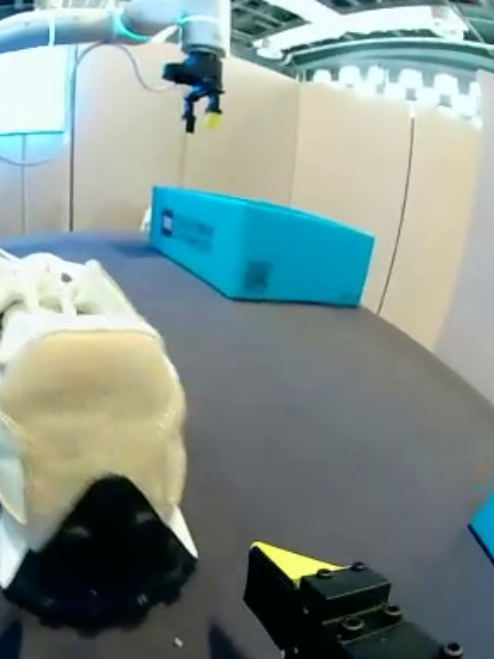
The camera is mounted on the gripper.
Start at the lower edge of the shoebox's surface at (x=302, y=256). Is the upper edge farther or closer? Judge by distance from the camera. closer
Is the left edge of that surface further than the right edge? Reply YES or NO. NO
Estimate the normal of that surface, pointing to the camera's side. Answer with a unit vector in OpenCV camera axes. x=0.53, y=0.42, z=-0.74
